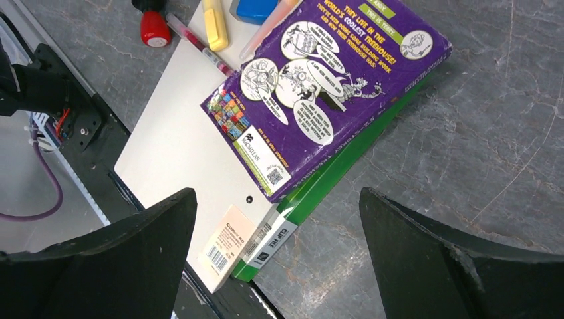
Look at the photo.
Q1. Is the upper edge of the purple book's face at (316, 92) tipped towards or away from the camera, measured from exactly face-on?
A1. away

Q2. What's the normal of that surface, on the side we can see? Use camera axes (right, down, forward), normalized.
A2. x=-0.43, y=-0.08, z=-0.90

